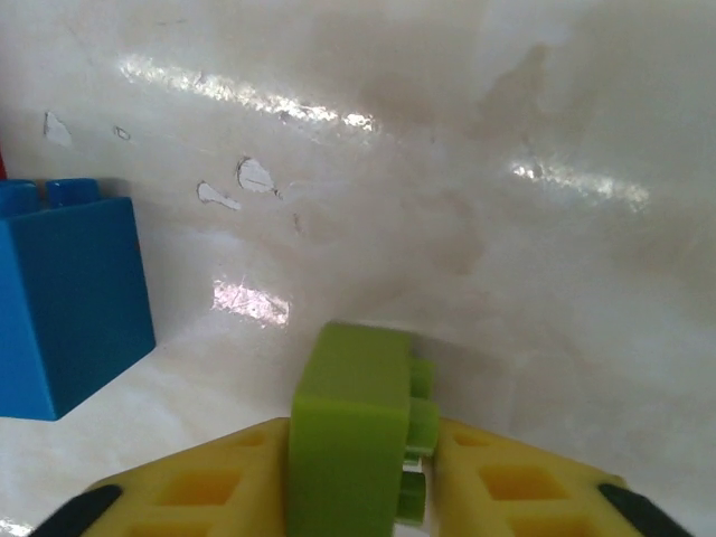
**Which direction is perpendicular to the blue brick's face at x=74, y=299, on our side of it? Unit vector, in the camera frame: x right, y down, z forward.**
(0.98, 0.02, -0.19)

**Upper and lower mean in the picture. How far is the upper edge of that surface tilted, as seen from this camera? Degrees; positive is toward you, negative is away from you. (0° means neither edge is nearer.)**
4

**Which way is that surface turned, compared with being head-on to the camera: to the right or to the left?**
Right

